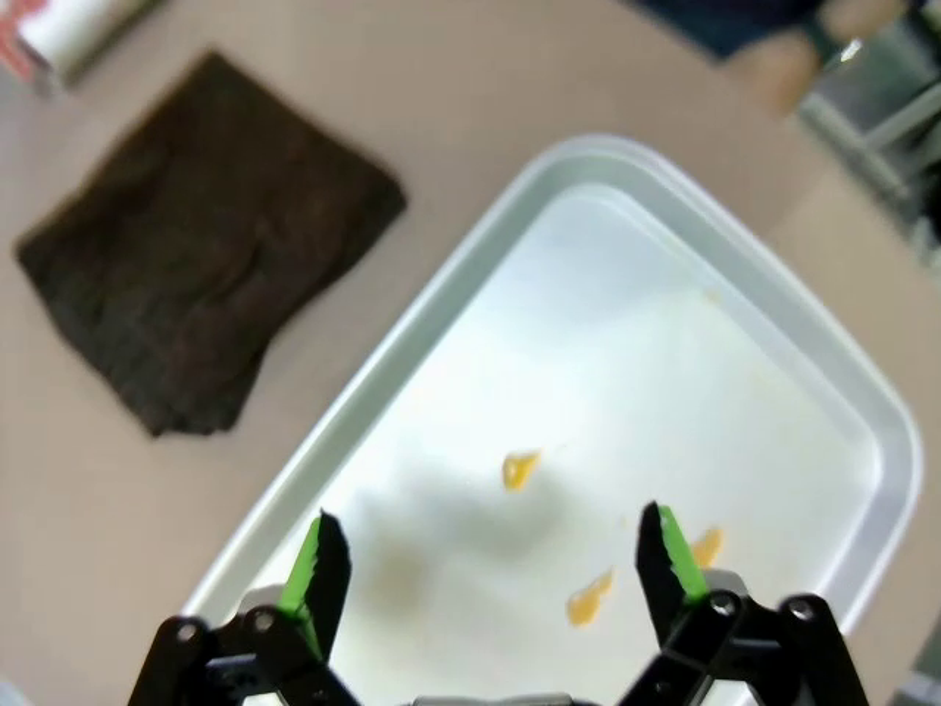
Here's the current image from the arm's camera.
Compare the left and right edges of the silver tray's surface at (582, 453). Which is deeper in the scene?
the right edge

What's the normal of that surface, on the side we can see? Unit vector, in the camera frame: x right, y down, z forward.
(0.11, -0.14, -0.98)

